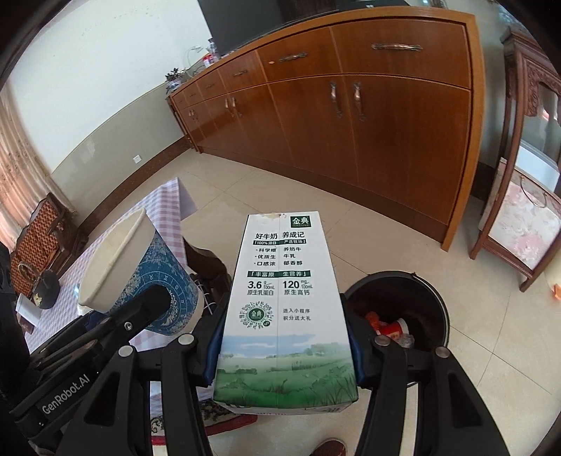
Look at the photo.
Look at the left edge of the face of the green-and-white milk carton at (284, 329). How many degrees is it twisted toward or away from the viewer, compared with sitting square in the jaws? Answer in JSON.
{"direction": "away", "degrees": 4}
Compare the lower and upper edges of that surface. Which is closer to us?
Lower.
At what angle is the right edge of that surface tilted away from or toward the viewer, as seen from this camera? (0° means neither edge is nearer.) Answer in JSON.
{"direction": "toward", "degrees": 3}
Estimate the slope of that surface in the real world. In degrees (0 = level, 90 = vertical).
14 degrees.
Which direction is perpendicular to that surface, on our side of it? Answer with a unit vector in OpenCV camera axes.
(-0.06, -0.78, -0.63)
